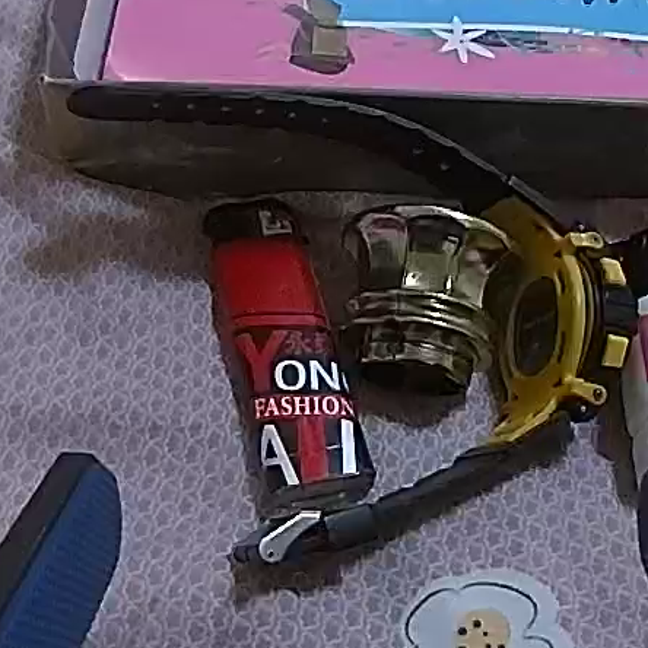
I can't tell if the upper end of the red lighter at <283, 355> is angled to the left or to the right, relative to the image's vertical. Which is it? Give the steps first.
Ends: upper <245, 199>; lower <323, 510>
Result: Left.
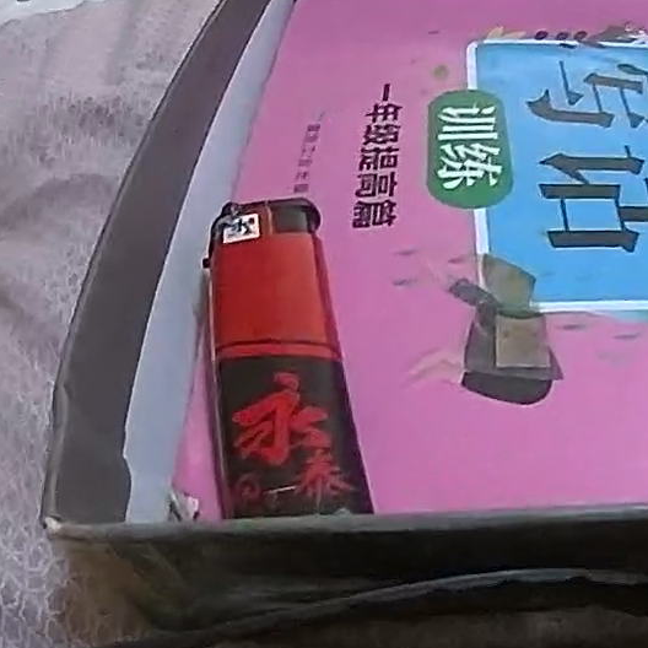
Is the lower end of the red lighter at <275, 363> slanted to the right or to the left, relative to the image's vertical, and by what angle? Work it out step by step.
Ends: lower <305, 527>; upper <255, 199>
Result: Right by 9 deg.
